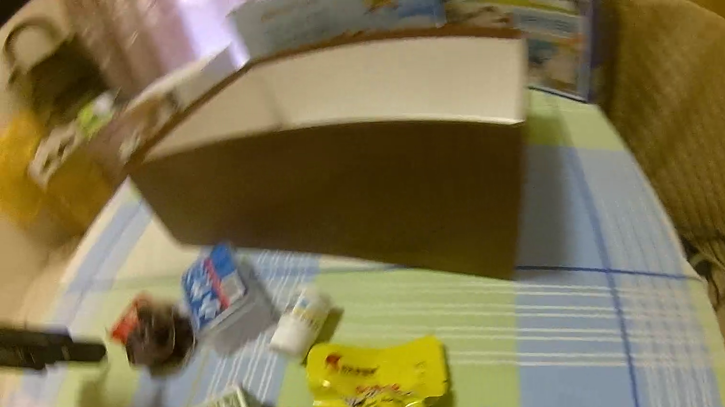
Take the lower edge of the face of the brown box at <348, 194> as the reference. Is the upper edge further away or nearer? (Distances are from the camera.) nearer
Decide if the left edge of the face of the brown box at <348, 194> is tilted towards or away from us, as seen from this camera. away
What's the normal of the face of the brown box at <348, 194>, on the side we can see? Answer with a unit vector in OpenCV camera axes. (-0.34, 0.65, -0.68)
